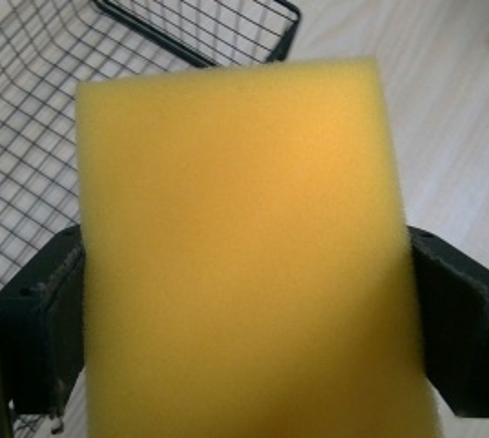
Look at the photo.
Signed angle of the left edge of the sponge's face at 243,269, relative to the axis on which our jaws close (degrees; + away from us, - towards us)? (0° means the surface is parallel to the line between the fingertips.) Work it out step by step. Normal (right, down, forward): (0.09, -0.14, -0.99)
Line between the fingertips: (1.00, 0.00, 0.10)
Result: 0
